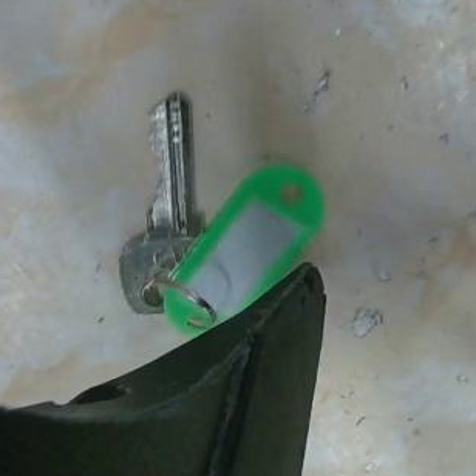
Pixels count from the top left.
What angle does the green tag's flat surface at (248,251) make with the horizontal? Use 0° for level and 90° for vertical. 12°
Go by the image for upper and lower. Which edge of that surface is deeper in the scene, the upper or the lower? the lower edge
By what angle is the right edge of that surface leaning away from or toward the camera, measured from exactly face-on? 2° toward the camera
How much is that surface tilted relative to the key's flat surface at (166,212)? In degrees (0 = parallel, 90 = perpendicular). 12°
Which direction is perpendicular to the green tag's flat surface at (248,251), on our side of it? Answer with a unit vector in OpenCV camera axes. (-0.04, 0.22, -0.97)
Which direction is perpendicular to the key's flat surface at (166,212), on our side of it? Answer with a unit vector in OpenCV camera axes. (0.03, 0.41, -0.91)
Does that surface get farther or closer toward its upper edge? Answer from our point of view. closer
